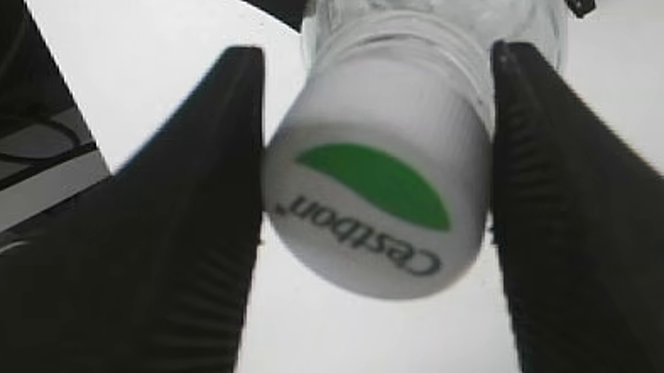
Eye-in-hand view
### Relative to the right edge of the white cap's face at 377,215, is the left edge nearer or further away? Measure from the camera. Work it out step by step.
Normal (right, down, forward): x=-0.28, y=0.59, z=-0.76
Result: Further away.

